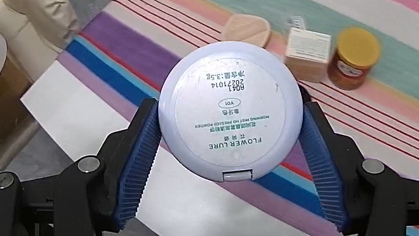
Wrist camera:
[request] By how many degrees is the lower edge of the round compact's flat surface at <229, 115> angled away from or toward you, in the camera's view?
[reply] Toward by 7°.
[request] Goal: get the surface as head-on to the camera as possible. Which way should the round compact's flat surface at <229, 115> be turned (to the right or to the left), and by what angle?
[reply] 0°.
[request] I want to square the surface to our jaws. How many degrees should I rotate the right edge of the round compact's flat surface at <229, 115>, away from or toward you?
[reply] Turn it away from me by 1°.
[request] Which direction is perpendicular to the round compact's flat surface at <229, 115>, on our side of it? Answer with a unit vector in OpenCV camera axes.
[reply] (-0.07, -0.10, -0.99)
